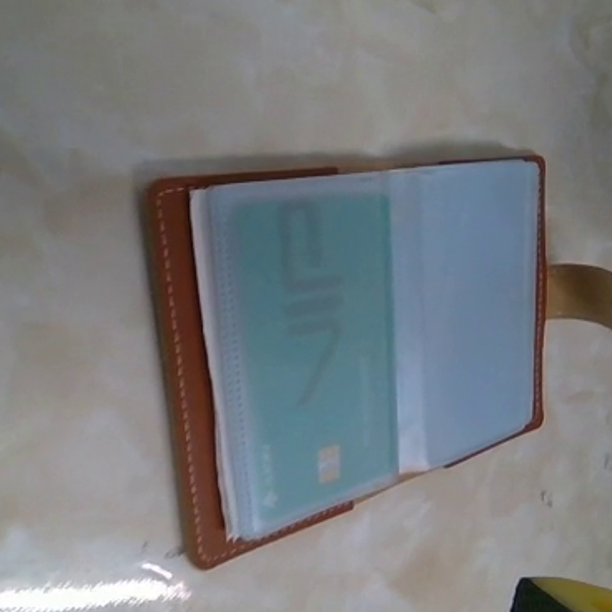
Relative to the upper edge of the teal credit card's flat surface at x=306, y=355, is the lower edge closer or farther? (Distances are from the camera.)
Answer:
farther
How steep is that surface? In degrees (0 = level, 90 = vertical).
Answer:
2 degrees
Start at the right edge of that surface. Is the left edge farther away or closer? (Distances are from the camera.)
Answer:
closer
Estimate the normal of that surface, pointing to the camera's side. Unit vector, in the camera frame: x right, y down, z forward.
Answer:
x=0.59, y=0.08, z=-0.80
